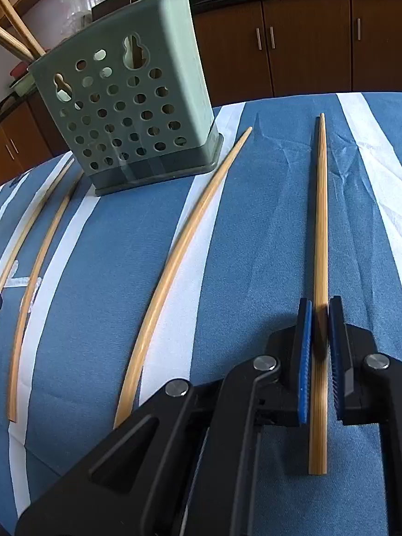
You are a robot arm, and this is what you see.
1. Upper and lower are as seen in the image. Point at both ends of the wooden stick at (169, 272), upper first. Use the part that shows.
(249, 126) and (118, 428)
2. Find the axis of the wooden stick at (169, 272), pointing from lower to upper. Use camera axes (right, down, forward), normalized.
x=0.34, y=-0.82, z=0.45
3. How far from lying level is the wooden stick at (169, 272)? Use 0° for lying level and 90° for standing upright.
0°
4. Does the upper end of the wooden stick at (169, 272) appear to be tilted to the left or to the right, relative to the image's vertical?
right
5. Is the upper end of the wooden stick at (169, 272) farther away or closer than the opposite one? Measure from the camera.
farther away
